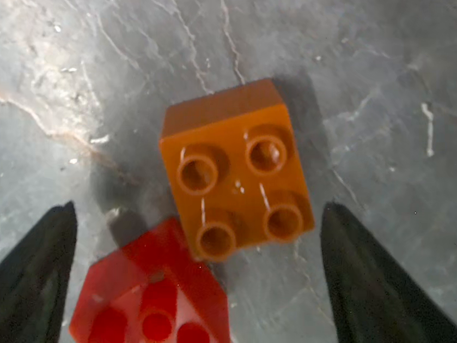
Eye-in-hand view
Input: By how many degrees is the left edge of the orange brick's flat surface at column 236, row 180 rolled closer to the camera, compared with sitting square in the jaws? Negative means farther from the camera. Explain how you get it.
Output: Normal (right, down, forward): x=0.10, y=0.46, z=-0.88
Line between the fingertips: x=1.00, y=0.00, z=0.07
Result: 2
